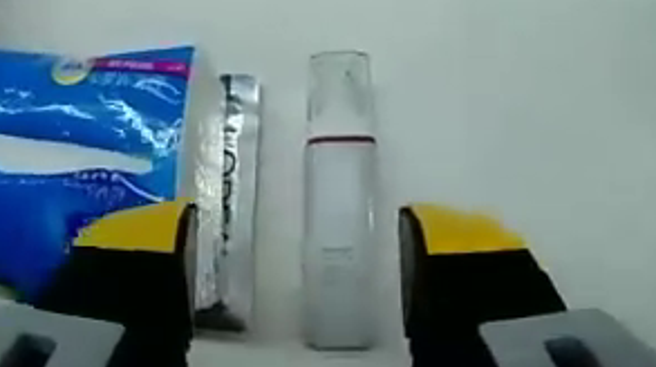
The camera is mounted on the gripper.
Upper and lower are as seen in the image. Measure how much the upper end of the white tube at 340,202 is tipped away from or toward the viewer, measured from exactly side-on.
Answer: 6° away
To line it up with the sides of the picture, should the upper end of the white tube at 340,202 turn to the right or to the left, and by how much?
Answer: turn it 2° left
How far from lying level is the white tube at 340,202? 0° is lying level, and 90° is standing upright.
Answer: 6°
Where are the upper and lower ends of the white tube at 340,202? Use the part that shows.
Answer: 343,52 and 332,350
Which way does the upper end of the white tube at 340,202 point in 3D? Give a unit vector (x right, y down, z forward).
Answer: [0.03, -0.99, 0.13]
